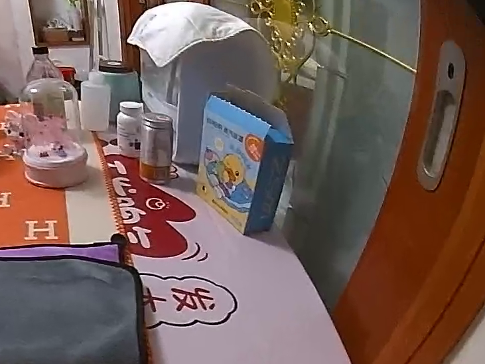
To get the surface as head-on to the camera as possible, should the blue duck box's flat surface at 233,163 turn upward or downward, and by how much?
Turn it 9° upward
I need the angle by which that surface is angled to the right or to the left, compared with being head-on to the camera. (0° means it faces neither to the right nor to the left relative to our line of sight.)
46° to the left
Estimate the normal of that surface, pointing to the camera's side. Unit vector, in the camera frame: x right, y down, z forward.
(-0.71, 0.12, -0.69)
